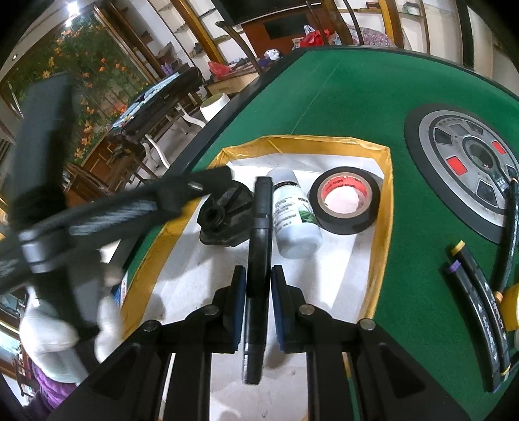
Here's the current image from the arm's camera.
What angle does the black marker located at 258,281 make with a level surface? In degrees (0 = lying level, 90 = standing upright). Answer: 7 degrees
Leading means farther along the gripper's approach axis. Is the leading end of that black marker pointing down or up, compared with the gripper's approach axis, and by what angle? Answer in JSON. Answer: {"direction": "up", "degrees": 53}
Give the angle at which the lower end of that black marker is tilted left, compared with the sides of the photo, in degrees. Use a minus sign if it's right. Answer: 4
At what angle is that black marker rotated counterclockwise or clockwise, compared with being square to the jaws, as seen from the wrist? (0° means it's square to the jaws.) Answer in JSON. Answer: {"direction": "clockwise", "degrees": 5}
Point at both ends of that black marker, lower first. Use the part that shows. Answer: 250,384 and 265,176
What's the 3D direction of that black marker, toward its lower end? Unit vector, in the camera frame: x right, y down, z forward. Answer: (-0.07, 0.91, -0.41)
